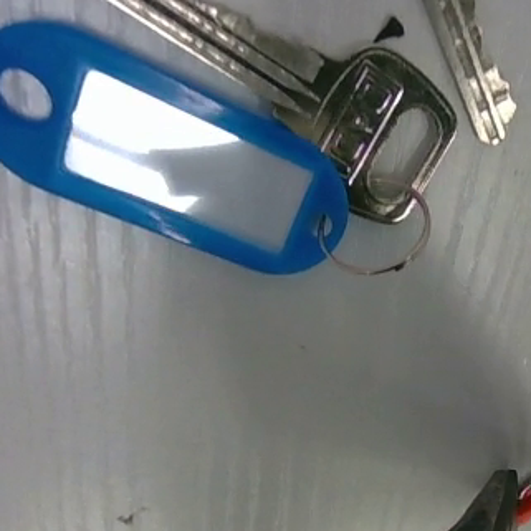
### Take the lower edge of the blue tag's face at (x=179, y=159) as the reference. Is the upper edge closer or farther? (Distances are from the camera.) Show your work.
Normal (right, down, forward): [-0.03, 0.33, -0.94]
Result: Closer.

